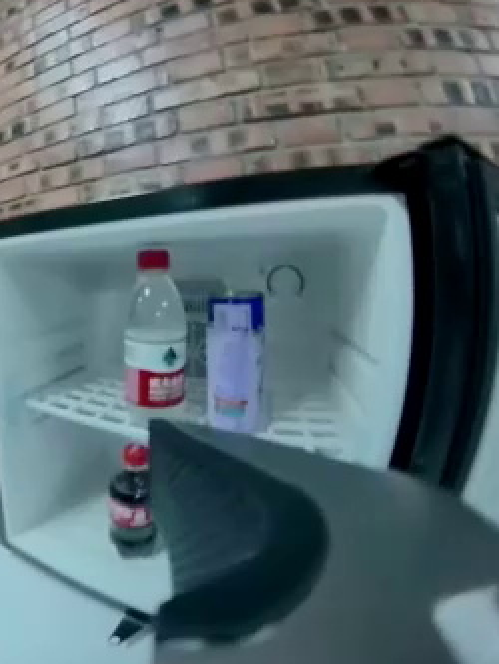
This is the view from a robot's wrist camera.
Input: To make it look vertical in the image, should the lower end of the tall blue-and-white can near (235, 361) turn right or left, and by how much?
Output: Turn it right by 1°.
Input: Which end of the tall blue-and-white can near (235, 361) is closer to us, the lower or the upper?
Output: Upper.
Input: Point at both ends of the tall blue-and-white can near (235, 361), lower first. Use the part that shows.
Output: (232, 431) and (234, 293)
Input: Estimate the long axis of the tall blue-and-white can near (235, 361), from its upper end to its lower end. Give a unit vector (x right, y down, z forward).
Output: x=0.00, y=0.99, z=0.16
